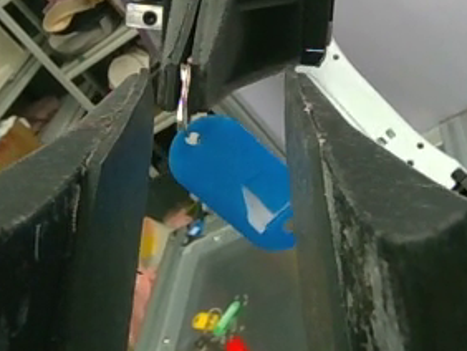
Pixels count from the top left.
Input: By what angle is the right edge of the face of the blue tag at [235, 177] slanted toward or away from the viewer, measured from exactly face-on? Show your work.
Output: Normal (right, down, forward): (0.05, 0.05, -1.00)
Result: Away by 3°.
